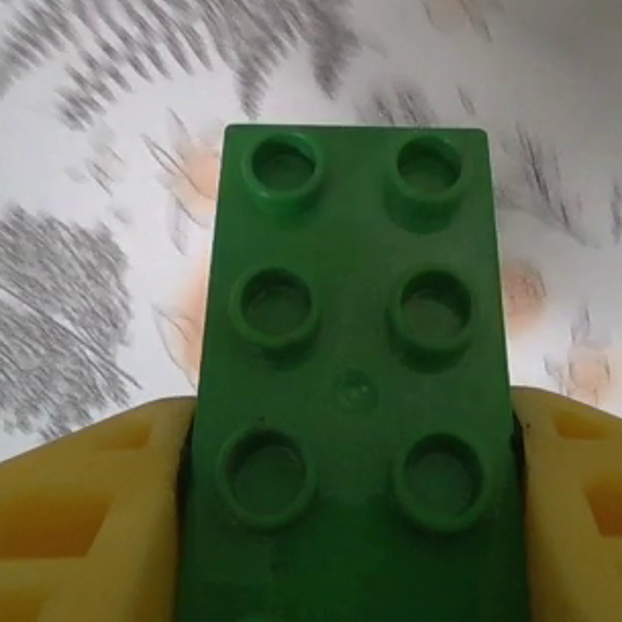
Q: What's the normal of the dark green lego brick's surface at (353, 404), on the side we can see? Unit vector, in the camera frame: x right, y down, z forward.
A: x=-0.05, y=-0.25, z=-0.97
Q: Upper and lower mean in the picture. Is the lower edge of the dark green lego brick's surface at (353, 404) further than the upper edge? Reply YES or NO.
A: NO
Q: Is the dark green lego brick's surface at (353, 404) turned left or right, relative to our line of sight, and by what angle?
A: 0 degrees
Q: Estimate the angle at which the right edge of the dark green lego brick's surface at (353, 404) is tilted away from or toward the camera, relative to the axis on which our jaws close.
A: toward by 1 degree
